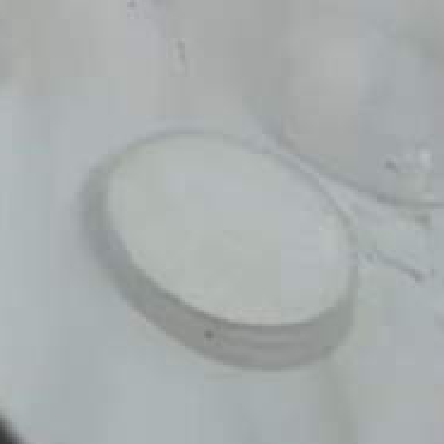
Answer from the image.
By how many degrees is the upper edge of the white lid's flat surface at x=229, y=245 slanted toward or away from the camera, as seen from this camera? away by 45 deg
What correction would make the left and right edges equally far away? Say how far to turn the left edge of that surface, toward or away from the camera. turn it away from the camera by 9 deg
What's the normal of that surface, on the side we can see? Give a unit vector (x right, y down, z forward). [0.11, -0.70, -0.70]
